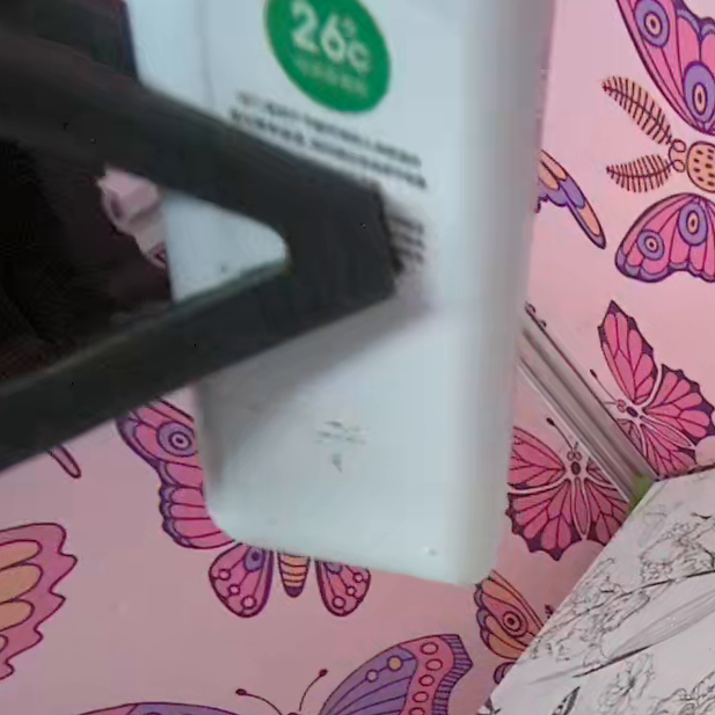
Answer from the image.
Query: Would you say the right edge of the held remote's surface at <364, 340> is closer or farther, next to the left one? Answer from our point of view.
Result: closer
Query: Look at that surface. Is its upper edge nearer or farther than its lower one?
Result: nearer
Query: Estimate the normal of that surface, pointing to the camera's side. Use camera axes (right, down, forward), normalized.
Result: (-0.36, 0.38, -0.85)
